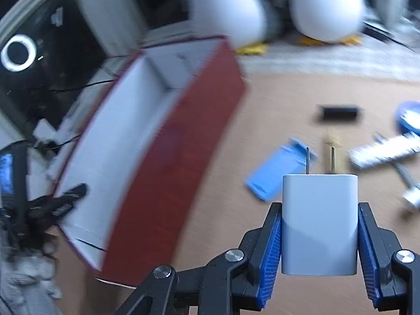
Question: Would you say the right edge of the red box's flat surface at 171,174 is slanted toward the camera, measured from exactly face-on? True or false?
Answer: false

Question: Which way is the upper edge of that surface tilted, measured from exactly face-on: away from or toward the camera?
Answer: toward

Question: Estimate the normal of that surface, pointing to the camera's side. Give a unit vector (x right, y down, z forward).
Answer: x=0.79, y=0.14, z=-0.59

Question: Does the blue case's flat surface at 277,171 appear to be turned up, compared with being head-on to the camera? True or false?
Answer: true

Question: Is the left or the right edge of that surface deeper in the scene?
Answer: left

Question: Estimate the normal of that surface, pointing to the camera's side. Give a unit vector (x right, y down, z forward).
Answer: x=-0.43, y=-0.50, z=-0.75

